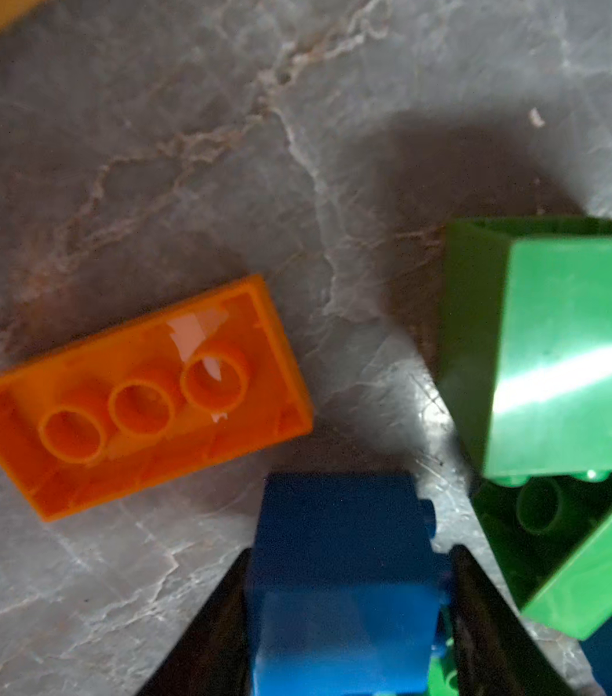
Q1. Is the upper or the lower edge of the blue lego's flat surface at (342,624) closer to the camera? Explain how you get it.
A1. Normal (right, down, forward): (-0.03, 0.27, -0.96)
Result: upper

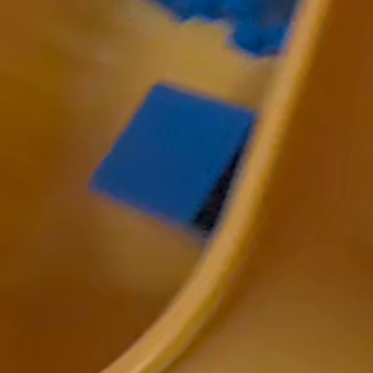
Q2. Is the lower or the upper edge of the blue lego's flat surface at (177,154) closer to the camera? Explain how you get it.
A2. Normal (right, down, forward): (-0.69, -0.45, -0.56)
Result: lower

